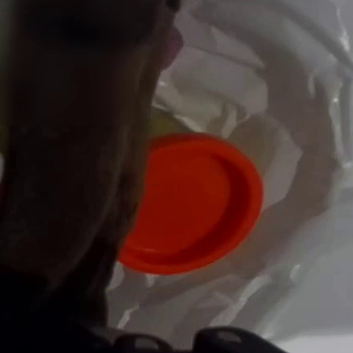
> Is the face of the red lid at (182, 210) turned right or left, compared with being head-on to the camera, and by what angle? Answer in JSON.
{"direction": "right", "degrees": 26}
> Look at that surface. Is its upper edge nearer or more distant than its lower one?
nearer
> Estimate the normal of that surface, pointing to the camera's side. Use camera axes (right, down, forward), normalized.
[0.38, 0.46, -0.81]
